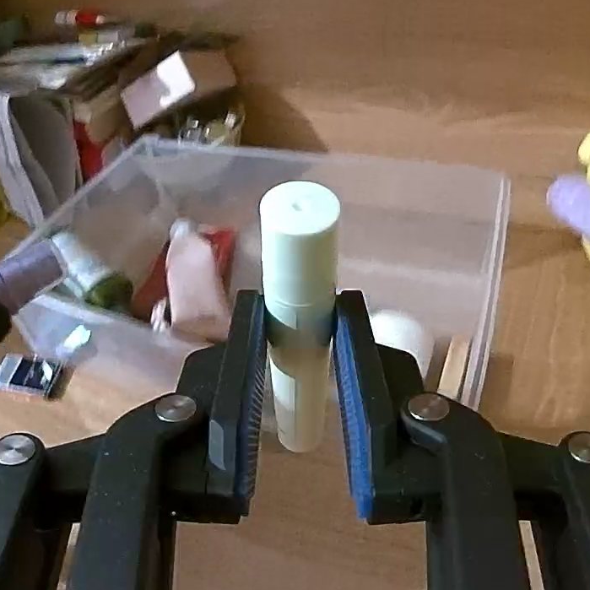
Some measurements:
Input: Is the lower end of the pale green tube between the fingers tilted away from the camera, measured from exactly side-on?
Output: yes
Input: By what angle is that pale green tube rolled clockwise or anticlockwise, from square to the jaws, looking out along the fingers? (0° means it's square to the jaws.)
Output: anticlockwise by 1 degree
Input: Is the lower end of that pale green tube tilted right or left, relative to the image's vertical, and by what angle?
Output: 0 degrees
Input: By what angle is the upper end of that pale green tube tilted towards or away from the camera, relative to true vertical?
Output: away by 7 degrees
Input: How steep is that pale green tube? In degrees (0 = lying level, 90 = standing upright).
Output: 80 degrees
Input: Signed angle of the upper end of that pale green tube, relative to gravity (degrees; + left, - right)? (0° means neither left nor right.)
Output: -8
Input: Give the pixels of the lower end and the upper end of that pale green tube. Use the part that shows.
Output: x=301, y=452 and x=300, y=180
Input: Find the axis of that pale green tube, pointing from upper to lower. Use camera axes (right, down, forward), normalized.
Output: (0.01, 0.79, 0.61)
